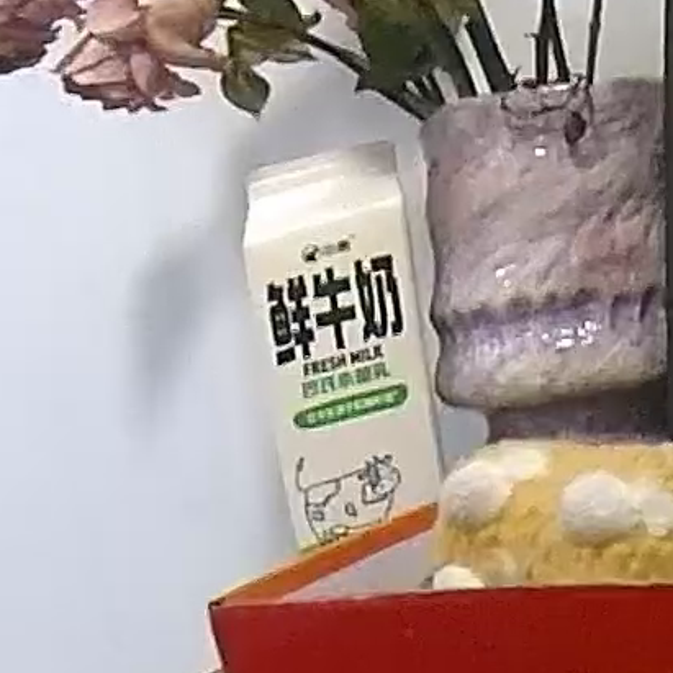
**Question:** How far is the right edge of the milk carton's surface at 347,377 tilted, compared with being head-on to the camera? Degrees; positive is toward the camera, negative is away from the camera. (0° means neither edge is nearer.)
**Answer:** 4

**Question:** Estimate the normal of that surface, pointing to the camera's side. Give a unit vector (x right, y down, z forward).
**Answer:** (-0.08, -0.01, -1.00)

